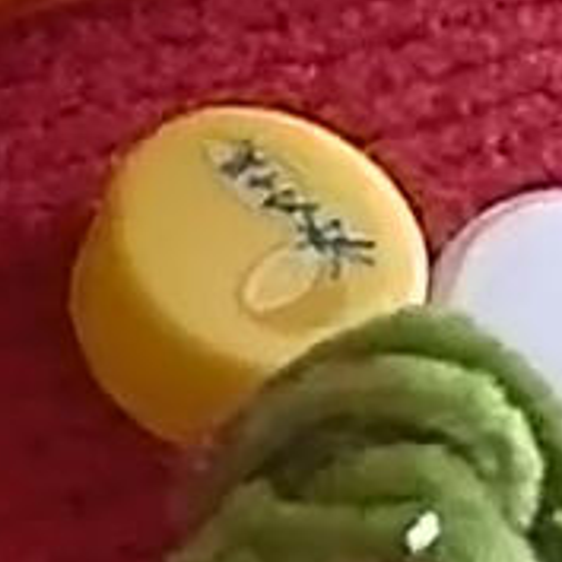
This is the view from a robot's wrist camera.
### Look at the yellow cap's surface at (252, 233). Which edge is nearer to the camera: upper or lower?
Lower.

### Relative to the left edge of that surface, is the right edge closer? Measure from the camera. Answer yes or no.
No.

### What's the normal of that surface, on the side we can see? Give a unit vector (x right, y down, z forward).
x=0.31, y=-0.59, z=-0.74

